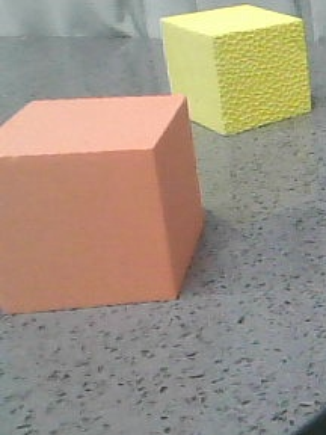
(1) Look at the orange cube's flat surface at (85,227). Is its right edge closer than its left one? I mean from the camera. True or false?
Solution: true
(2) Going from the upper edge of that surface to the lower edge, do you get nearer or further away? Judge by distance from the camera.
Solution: further away
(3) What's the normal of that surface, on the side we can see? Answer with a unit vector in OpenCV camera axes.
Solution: (-0.17, 0.47, -0.87)
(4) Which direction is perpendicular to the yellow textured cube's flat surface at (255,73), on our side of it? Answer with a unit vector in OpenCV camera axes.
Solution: (0.43, 0.34, -0.84)
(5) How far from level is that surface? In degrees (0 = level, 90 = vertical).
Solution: 90°
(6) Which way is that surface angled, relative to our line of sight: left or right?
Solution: right
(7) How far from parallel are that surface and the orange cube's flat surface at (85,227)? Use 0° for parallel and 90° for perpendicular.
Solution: 36°
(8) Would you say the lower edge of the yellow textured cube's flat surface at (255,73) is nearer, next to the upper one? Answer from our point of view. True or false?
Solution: false
